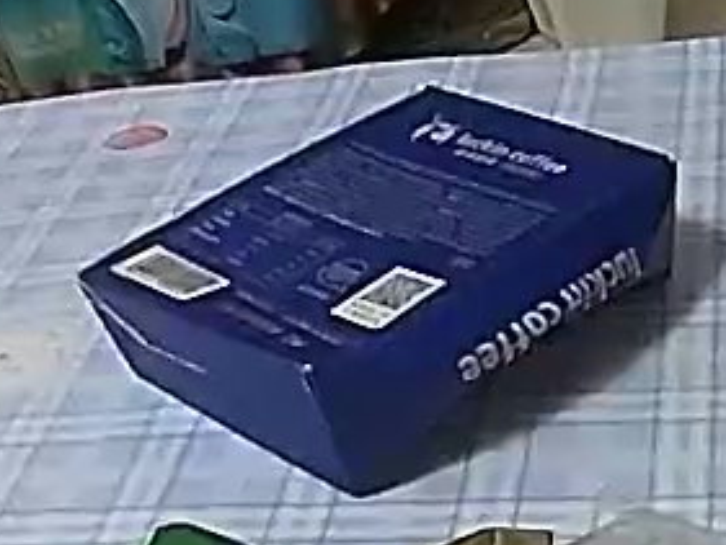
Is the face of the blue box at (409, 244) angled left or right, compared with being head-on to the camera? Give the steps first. Normal (right, down, forward): x=-0.17, y=-0.84, z=-0.51
Result: left
